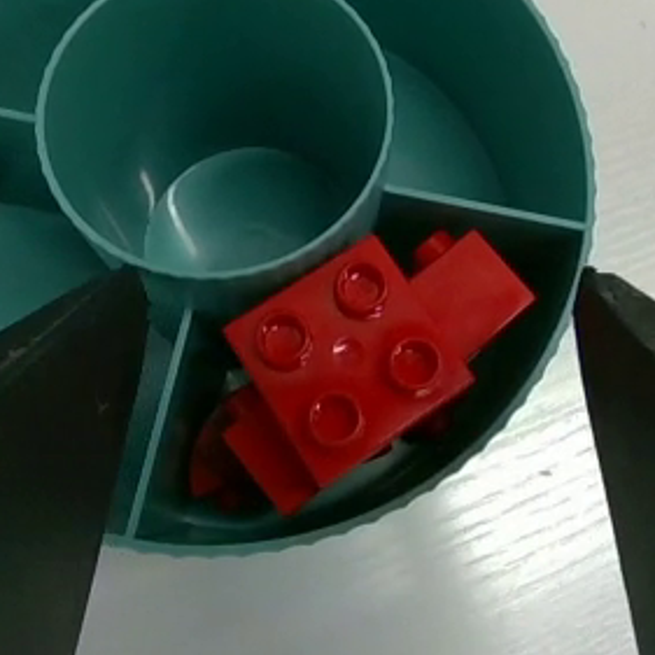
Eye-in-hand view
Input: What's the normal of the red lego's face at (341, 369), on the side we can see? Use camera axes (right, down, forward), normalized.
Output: x=0.01, y=-0.20, z=-0.98
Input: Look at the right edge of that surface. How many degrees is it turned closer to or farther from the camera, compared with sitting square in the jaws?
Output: 5 deg farther
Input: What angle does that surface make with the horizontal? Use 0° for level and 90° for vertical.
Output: 0 deg
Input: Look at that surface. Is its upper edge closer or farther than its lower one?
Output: farther
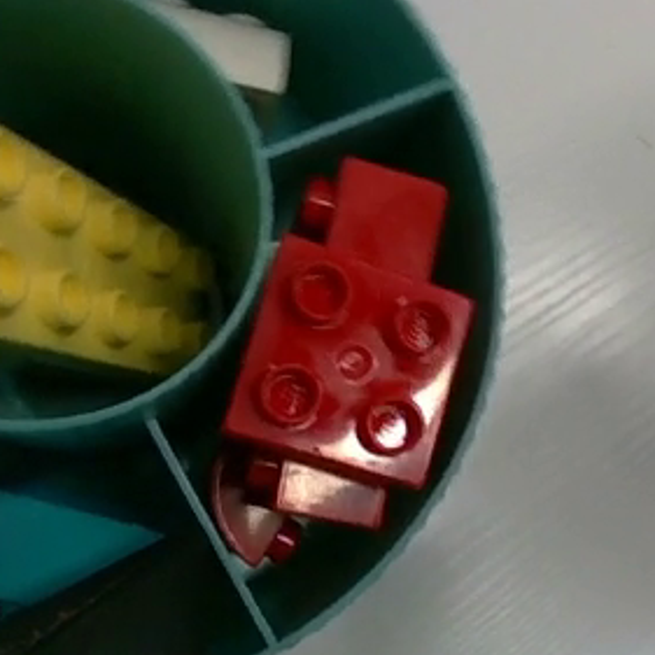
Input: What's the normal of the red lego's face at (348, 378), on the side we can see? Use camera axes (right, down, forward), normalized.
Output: x=0.22, y=-0.21, z=-0.95
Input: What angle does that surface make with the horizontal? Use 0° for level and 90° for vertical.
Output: 4 deg
